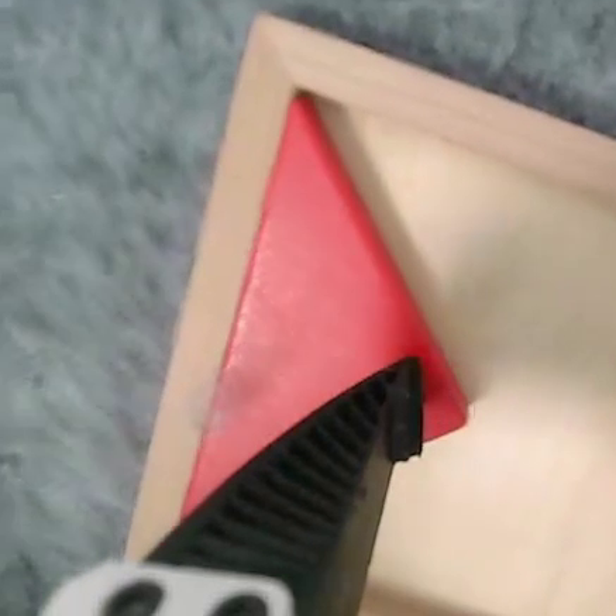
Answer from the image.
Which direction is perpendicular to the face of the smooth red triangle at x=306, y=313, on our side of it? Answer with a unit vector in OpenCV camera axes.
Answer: (-0.26, 0.34, -0.91)
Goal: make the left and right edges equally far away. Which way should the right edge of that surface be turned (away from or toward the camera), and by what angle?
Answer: turn it away from the camera by 16 degrees
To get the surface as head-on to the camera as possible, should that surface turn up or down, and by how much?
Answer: turn it up by 21 degrees
